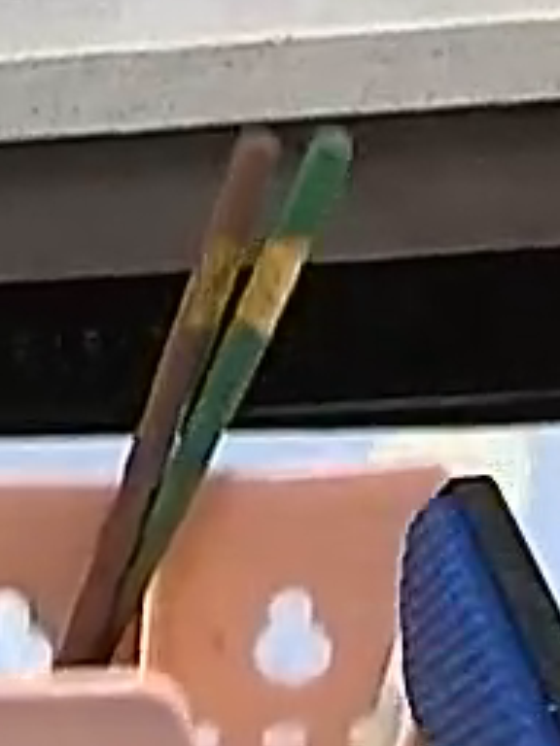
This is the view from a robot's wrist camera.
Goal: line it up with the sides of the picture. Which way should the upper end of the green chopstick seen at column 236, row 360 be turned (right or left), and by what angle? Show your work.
Ends: upper column 338, row 127; lower column 130, row 591
Result: turn it 24 degrees left
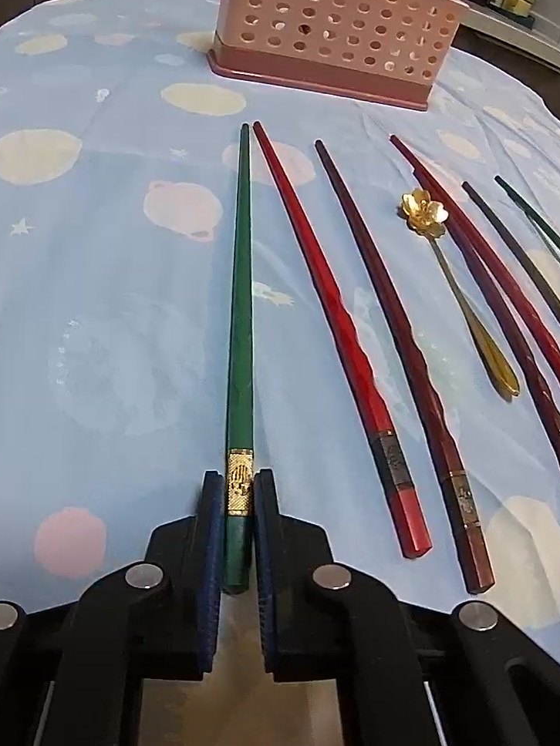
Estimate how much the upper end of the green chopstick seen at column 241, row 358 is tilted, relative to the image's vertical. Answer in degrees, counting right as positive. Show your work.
Ends: upper column 244, row 124; lower column 237, row 593
Result: 1
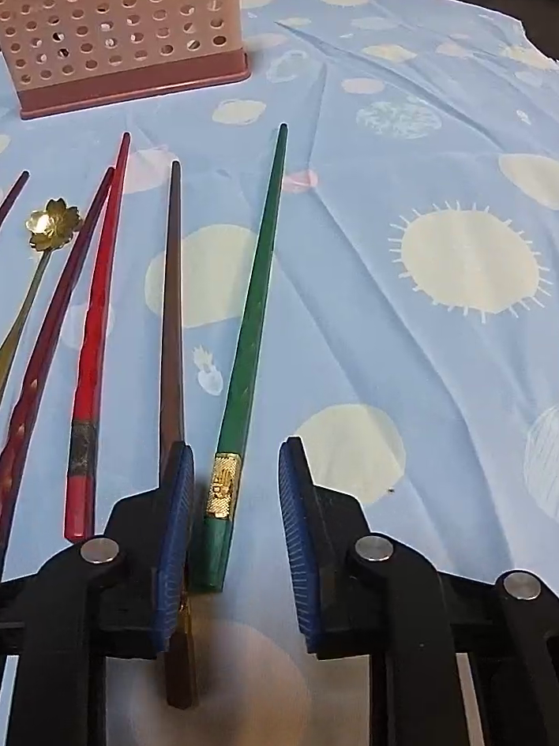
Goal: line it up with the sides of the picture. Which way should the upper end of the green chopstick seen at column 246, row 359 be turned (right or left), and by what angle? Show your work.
Ends: upper column 285, row 124; lower column 205, row 593
Result: turn it 10 degrees left
